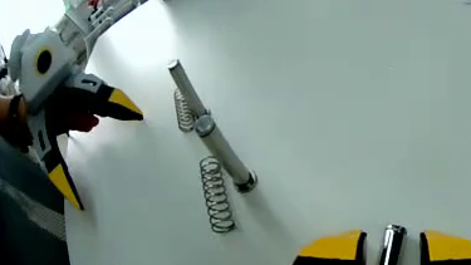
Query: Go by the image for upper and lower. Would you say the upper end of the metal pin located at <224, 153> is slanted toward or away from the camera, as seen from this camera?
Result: toward
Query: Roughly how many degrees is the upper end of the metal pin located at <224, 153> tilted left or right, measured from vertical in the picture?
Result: 37° left
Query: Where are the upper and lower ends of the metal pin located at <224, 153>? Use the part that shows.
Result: <199, 117> and <252, 188>
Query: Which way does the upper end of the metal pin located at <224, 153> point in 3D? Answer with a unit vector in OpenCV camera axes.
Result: x=-0.40, y=-0.62, z=-0.68
